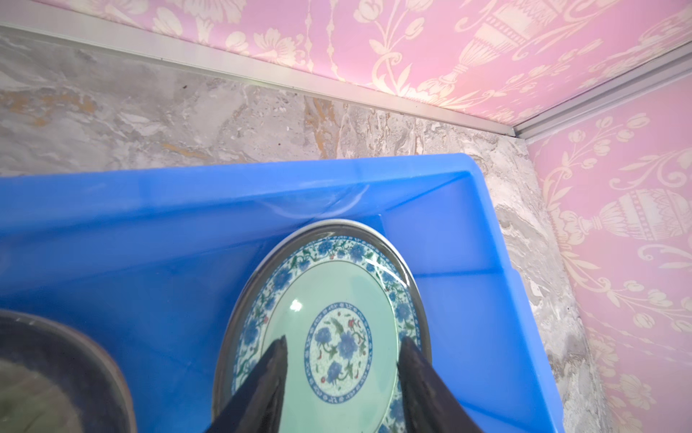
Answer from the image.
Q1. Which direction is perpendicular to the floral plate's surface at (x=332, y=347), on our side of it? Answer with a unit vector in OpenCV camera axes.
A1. [0.62, -0.25, -0.75]

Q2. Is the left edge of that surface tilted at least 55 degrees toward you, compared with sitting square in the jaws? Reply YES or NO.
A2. NO

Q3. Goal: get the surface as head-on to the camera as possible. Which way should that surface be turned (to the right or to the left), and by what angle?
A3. Turn it left by 36 degrees

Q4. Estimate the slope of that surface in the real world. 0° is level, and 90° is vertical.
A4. 7 degrees

